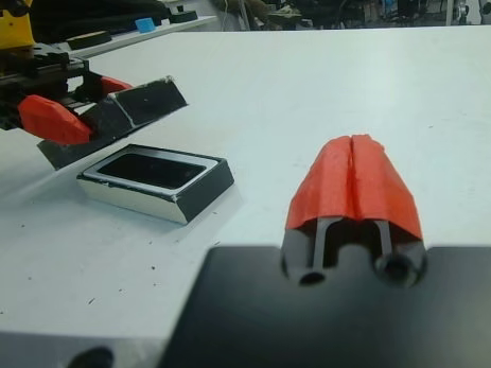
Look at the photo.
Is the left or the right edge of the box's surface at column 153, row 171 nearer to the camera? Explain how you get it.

Normal (right, down, forward): x=-0.28, y=-0.81, z=-0.52
Result: the right edge

